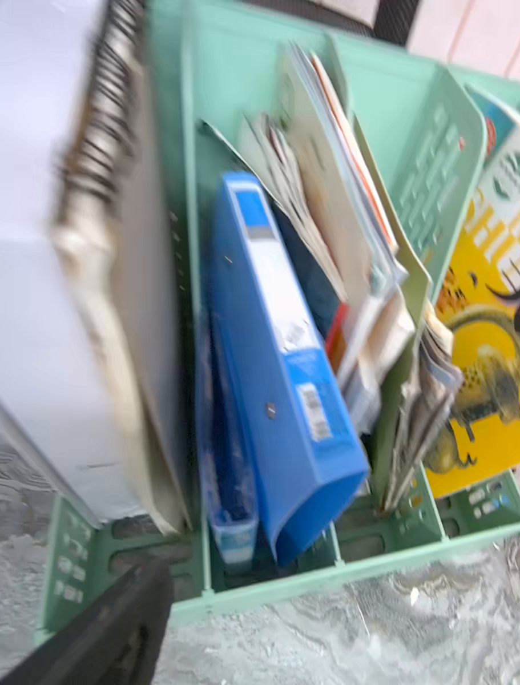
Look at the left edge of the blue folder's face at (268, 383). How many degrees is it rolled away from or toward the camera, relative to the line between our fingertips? away by 56 degrees
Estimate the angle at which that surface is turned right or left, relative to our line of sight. left by 69 degrees
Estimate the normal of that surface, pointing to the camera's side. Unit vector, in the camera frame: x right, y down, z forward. x=-0.94, y=0.05, z=-0.35
